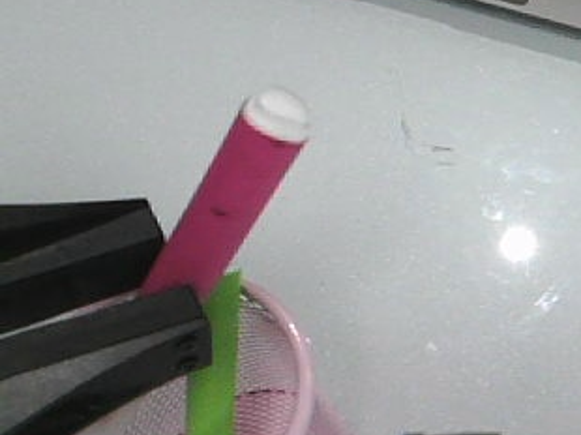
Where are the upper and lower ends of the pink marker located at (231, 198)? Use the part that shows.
(292, 95) and (167, 304)

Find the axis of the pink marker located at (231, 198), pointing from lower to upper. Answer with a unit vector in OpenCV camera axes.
[0.42, -0.67, -0.61]

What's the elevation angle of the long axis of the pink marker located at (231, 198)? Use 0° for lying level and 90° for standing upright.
48 degrees.

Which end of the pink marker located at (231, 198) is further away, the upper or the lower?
The lower end.

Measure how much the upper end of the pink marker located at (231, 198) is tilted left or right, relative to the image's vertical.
31 degrees right.

